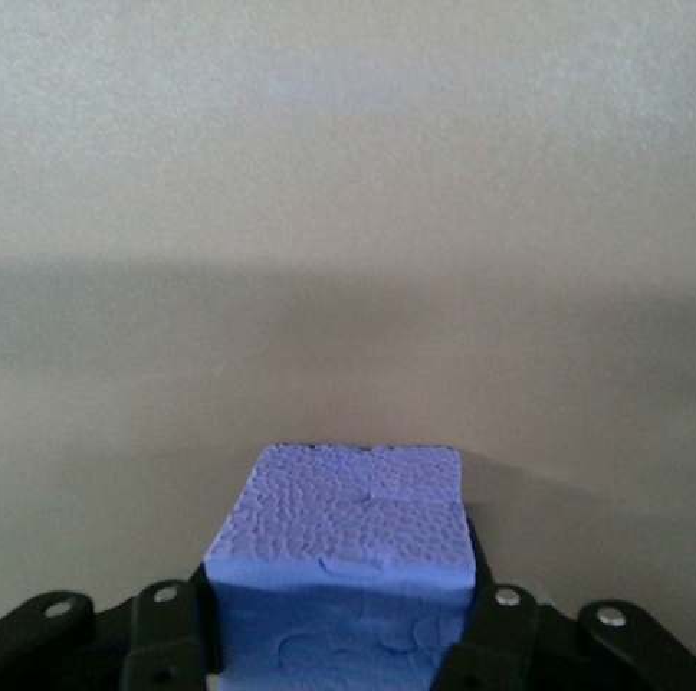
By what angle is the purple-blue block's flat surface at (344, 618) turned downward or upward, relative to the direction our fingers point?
down by 7 degrees
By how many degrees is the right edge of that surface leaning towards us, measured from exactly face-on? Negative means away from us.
8
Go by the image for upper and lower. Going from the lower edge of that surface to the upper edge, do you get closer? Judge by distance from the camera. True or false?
true
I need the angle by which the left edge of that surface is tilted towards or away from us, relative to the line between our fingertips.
away by 2 degrees
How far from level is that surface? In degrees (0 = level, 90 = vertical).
2 degrees
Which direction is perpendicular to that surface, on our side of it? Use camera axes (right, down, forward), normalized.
[-0.11, 0.20, -0.97]
